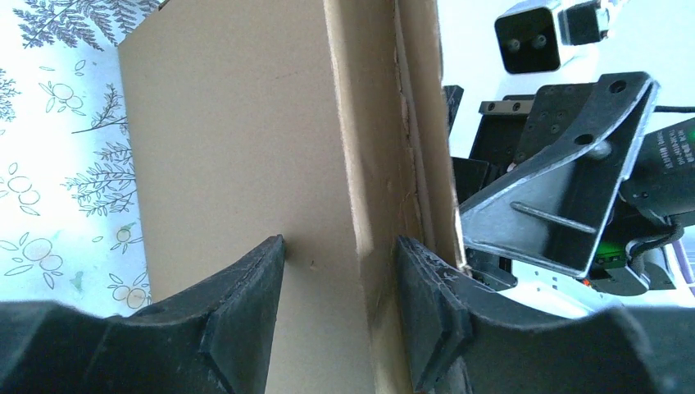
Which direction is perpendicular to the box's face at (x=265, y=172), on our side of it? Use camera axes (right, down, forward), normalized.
[-0.64, 0.11, -0.76]
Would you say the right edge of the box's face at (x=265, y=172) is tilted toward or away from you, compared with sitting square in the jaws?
toward
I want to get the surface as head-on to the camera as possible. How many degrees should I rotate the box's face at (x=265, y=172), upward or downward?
turn it 6° up
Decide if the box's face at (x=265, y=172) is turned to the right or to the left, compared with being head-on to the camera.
left
